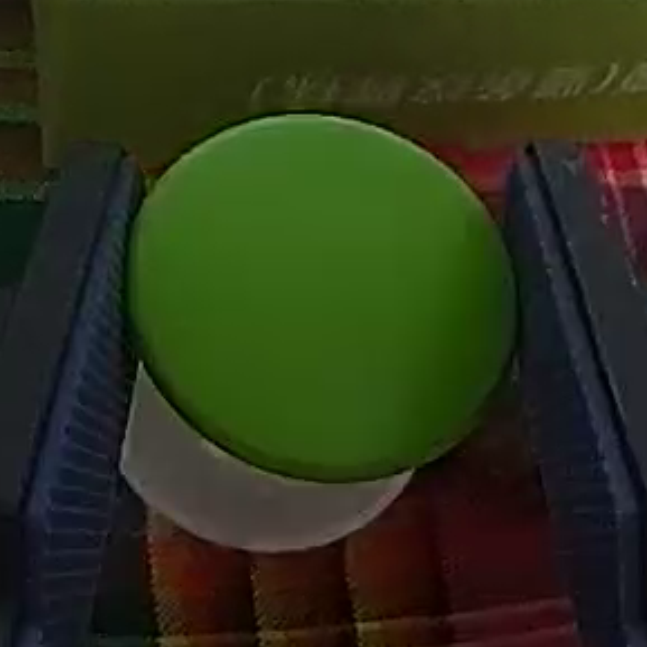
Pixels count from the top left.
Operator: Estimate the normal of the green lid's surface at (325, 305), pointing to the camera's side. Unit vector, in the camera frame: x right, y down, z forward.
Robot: (0.19, -0.27, -0.94)
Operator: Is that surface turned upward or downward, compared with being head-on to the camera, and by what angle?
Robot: 17 degrees up
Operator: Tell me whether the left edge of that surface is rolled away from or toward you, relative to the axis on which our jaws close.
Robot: toward
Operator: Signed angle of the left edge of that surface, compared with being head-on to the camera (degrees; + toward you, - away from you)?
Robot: 12
